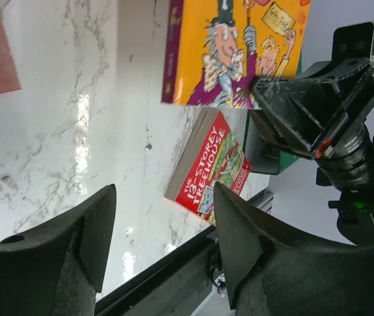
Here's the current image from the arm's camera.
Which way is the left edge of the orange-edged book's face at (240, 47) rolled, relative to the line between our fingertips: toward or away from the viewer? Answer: toward the viewer
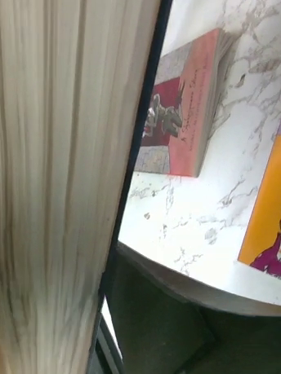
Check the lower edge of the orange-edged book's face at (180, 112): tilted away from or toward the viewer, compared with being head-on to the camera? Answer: toward the viewer
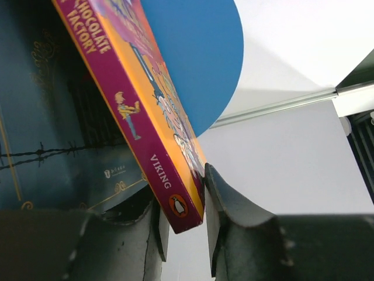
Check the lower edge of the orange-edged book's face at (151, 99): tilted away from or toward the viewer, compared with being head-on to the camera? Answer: toward the viewer
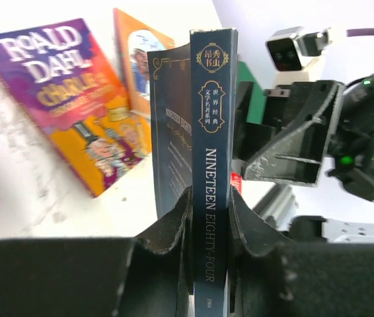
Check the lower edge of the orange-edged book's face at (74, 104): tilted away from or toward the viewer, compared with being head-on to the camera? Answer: toward the viewer
